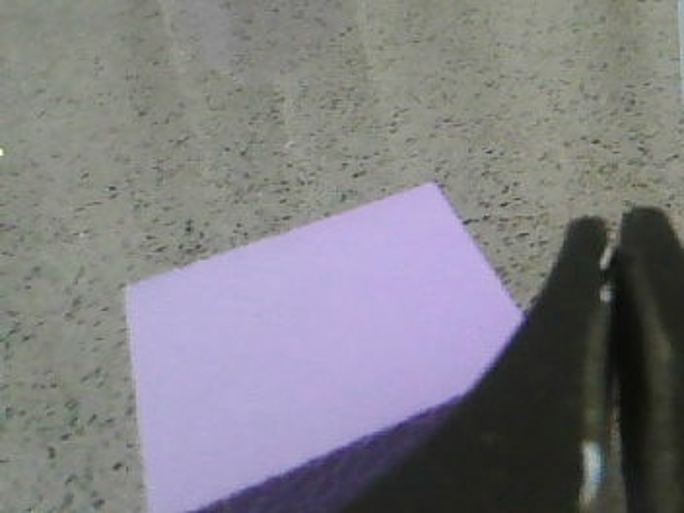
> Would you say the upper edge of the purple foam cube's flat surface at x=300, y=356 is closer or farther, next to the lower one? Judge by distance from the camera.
farther
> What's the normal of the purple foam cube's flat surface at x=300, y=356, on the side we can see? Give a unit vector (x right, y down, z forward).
x=-0.20, y=-0.79, z=-0.58
